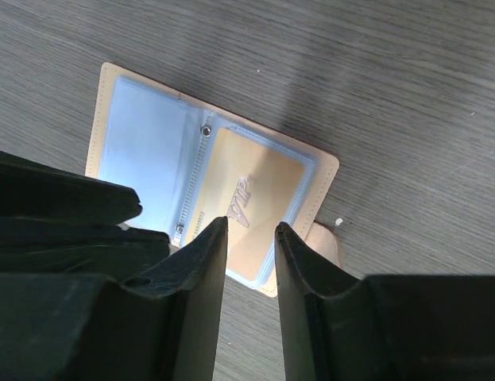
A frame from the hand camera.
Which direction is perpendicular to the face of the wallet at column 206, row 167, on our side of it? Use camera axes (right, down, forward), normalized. x=-0.33, y=0.28, z=-0.90
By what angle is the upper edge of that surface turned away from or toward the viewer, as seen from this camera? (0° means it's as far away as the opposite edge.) 14° toward the viewer
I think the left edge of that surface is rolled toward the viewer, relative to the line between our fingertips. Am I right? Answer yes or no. No
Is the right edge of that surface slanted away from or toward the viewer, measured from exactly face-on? Toward the viewer
